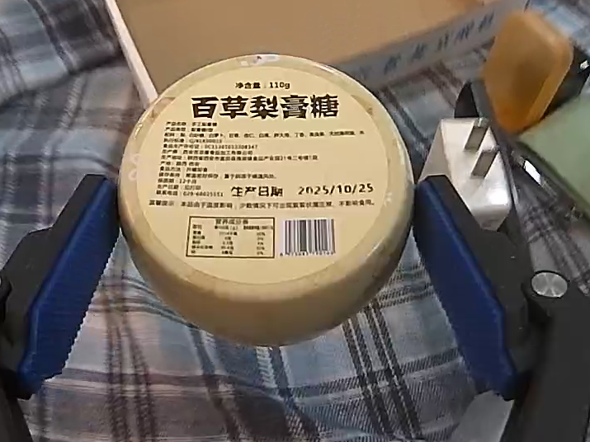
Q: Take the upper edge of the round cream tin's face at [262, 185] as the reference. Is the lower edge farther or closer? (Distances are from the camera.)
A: closer
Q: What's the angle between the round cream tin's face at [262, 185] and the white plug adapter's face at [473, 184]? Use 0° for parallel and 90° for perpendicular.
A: 8 degrees
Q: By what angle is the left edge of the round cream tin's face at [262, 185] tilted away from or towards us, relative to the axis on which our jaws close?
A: away by 3 degrees
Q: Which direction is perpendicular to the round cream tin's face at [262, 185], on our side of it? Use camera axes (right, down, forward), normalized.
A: x=0.01, y=-0.36, z=-0.93
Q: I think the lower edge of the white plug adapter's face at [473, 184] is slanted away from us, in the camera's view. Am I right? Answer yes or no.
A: no
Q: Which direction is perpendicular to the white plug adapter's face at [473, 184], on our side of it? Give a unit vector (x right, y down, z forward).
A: x=0.06, y=-0.48, z=-0.87
